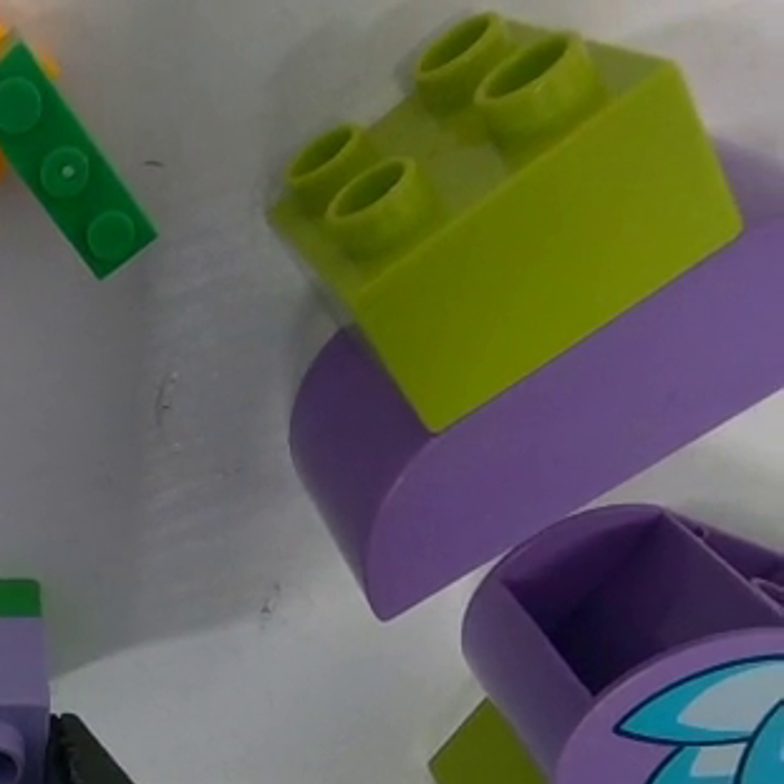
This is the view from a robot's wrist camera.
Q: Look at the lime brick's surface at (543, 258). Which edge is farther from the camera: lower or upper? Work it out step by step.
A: Normal (right, down, forward): (0.33, 0.38, -0.87)
Result: The lower edge
